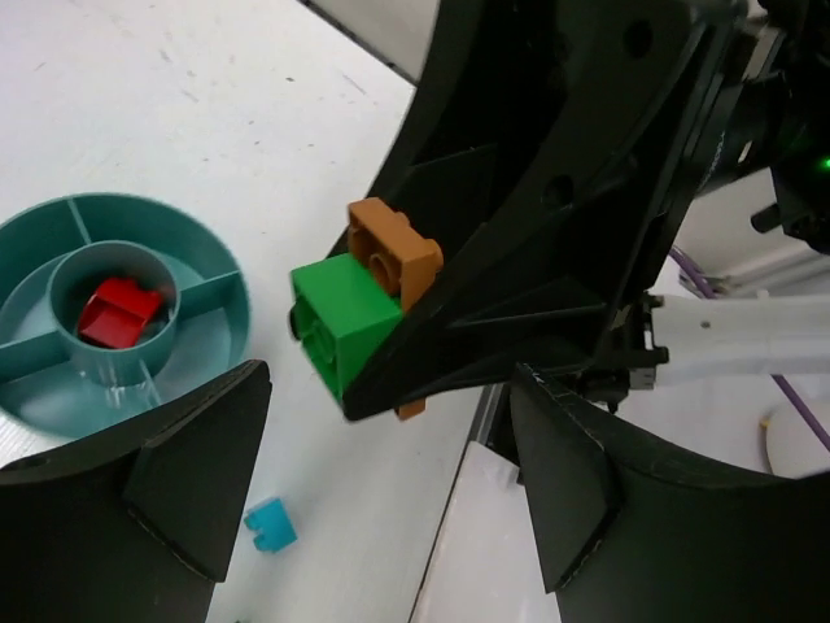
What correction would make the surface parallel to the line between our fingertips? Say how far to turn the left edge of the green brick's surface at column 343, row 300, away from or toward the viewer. 0°
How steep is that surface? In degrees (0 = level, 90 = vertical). 35°
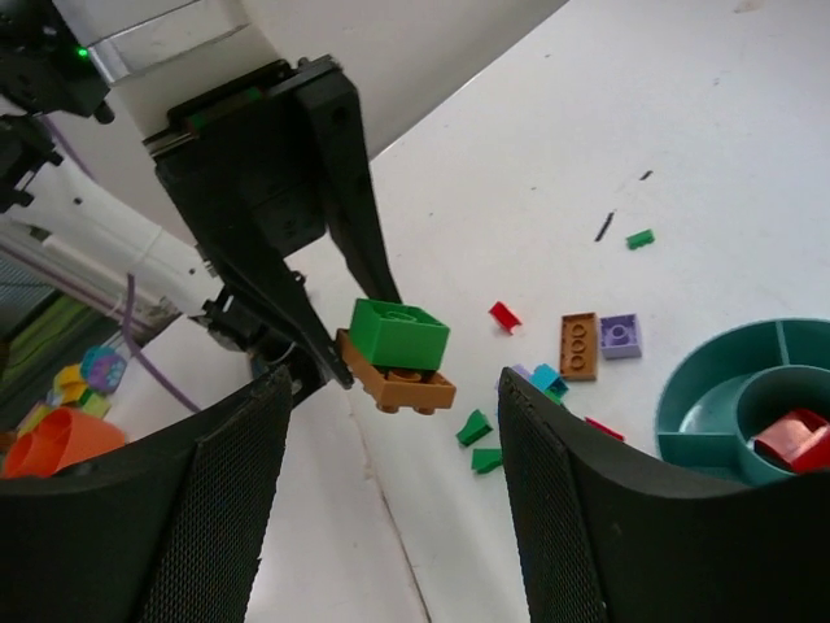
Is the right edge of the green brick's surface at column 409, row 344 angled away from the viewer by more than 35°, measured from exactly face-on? no
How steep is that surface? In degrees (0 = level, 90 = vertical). 73°
